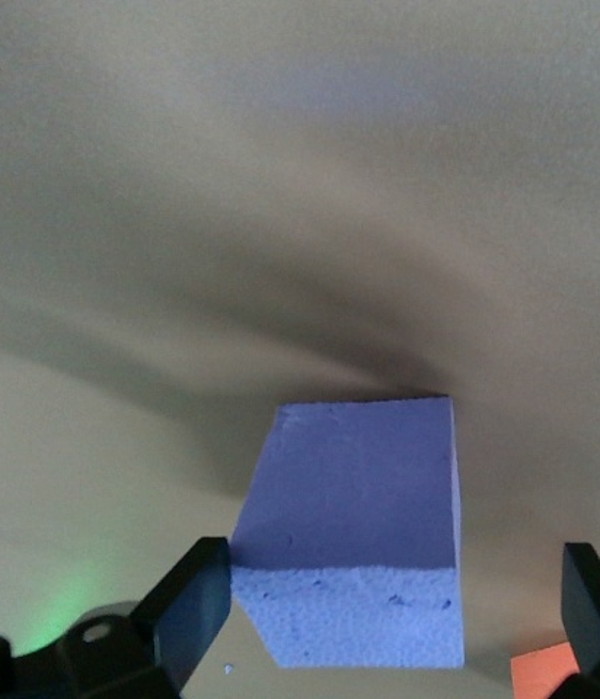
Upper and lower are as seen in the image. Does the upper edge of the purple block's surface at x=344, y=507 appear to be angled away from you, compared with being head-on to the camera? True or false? True
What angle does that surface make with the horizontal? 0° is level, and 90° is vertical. 90°
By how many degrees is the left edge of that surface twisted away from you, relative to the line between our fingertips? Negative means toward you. 3
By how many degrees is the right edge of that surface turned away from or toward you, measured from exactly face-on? 13° toward
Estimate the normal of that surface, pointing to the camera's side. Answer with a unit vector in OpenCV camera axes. [-0.21, -0.78, -0.59]
